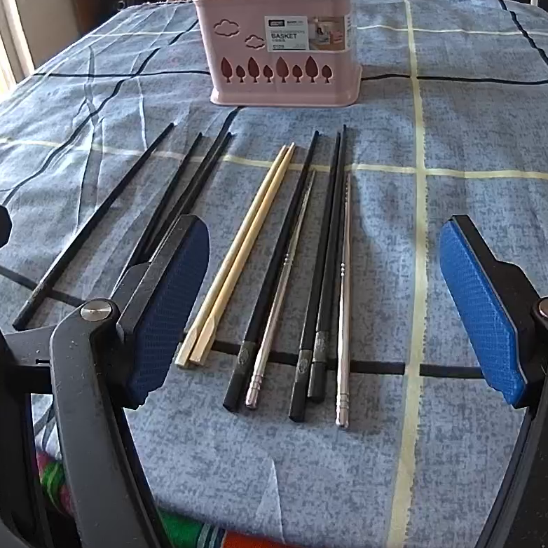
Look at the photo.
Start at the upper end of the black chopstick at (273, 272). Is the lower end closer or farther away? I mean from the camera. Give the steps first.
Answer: Ends: lower (229, 410); upper (317, 131)
Axis, upper to lower (right, down, forward): (-0.24, 0.78, -0.57)
Result: closer
